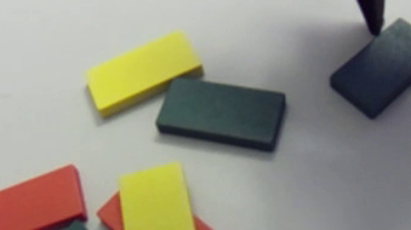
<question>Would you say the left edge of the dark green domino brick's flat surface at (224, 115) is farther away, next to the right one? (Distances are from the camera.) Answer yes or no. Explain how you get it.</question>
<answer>Normal (right, down, forward): [-0.15, -0.56, -0.82]
Result: yes</answer>
